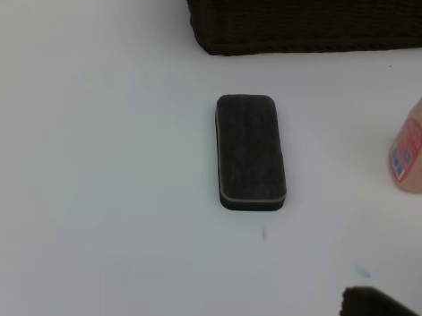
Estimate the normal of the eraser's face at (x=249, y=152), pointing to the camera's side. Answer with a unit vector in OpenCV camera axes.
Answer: (0.06, -0.60, -0.80)
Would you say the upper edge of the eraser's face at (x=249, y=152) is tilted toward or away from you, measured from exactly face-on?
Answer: Away.
